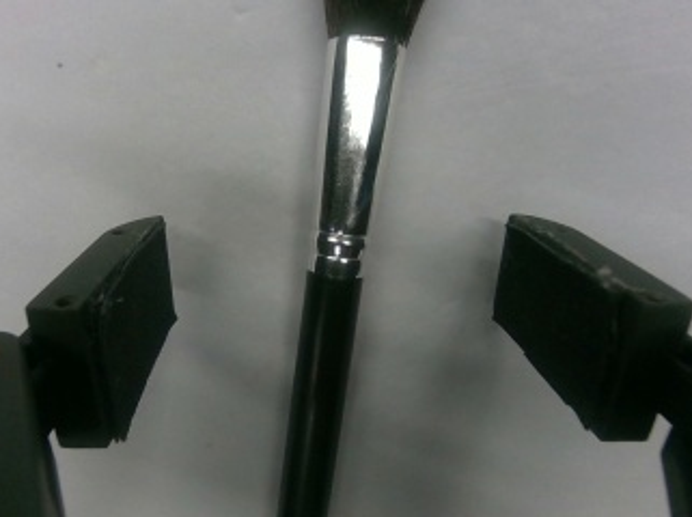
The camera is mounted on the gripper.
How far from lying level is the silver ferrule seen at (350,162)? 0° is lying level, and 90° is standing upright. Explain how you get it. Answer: Ends: upper (364,36); lower (338,278)
Axis, lower to upper (right, down, forward): x=0.11, y=-0.98, z=-0.15
Up: x=0.02, y=0.16, z=-0.99
Result: 0 degrees
